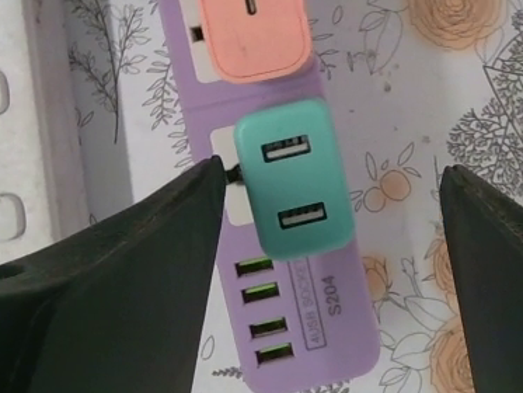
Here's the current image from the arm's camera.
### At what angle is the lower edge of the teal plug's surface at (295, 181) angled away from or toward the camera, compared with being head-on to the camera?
9° away from the camera

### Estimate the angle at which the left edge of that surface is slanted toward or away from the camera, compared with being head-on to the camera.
2° away from the camera

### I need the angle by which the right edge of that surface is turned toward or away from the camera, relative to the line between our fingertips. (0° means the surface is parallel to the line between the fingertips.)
3° away from the camera

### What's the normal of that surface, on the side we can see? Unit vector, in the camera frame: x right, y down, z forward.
[-0.09, 0.19, -0.98]

